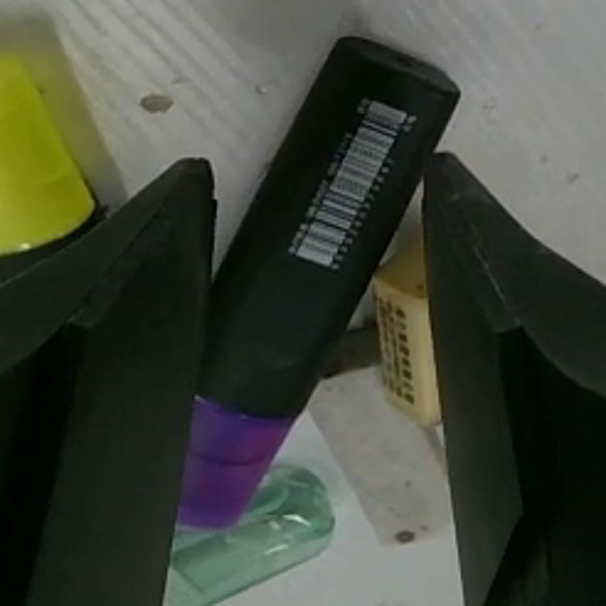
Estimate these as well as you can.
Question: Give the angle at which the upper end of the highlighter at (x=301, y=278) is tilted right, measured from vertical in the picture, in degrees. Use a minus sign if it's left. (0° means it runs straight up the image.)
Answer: 24

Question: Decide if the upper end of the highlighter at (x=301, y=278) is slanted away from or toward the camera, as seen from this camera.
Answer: toward

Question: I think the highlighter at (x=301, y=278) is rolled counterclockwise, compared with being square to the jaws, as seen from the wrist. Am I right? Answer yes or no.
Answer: no

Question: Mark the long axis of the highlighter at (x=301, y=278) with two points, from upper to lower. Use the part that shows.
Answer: (x=400, y=52) and (x=191, y=528)

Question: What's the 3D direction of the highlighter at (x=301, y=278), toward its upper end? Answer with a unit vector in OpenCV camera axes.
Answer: (0.36, -0.79, -0.50)

